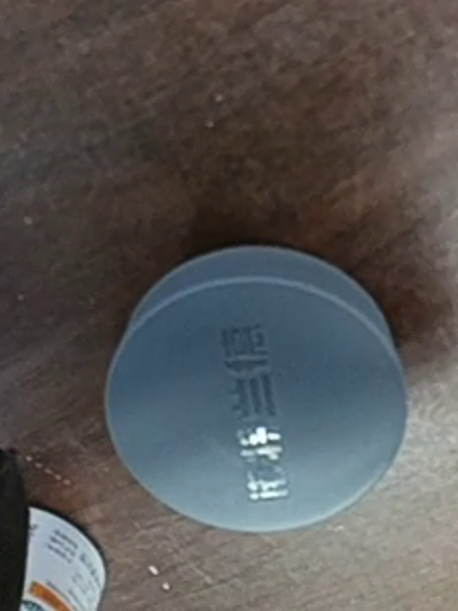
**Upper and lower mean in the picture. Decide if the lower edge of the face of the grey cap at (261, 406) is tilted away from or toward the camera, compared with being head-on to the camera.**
Away from the camera

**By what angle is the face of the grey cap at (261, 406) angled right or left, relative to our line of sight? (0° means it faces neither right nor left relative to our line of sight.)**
Left by 2°

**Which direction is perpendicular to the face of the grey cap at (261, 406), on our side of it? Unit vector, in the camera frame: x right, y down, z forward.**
x=-0.08, y=0.34, z=-0.94

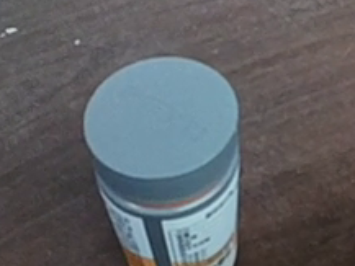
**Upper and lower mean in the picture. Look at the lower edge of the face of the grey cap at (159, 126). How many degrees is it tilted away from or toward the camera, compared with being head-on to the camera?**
Toward the camera by 38°

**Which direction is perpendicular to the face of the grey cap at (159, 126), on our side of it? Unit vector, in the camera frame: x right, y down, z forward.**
x=-0.07, y=-0.60, z=-0.80

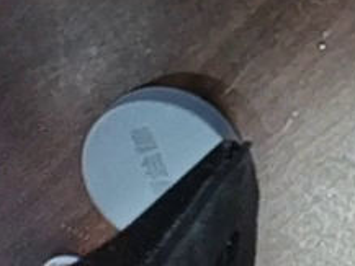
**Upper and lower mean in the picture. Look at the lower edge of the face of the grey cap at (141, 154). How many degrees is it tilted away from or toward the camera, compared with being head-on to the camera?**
Away from the camera by 22°

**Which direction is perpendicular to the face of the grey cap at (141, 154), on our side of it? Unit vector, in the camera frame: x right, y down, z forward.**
x=-0.22, y=0.32, z=-0.92

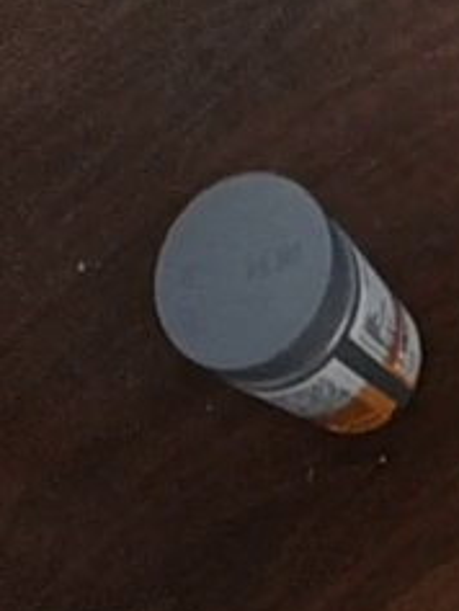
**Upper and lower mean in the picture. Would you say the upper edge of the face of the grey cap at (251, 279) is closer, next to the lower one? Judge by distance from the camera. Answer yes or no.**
No

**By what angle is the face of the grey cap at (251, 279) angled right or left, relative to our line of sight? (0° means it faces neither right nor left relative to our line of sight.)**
Left by 22°

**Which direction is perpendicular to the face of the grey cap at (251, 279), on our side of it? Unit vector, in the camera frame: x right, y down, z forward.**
x=-0.39, y=-0.26, z=-0.88

